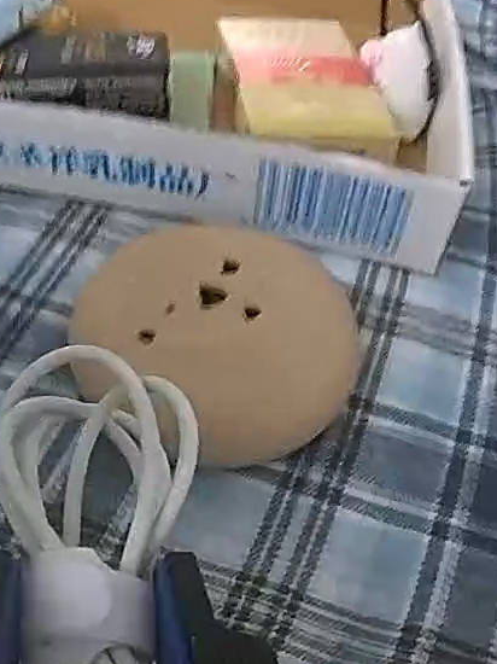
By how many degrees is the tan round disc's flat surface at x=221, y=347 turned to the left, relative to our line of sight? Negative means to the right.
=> 2
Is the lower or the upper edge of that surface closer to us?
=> The lower edge.
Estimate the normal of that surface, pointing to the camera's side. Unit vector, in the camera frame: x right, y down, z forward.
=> [0.00, -0.58, -0.81]
